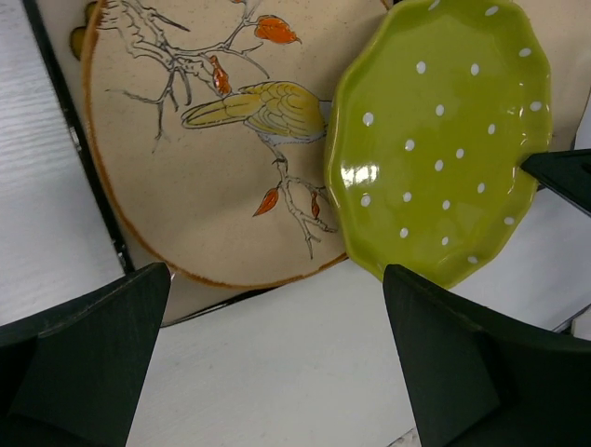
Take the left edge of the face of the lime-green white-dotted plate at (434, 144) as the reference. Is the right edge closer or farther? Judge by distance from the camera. Farther.
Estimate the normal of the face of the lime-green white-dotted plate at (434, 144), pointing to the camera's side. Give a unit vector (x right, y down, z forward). x=0.40, y=0.26, z=-0.88
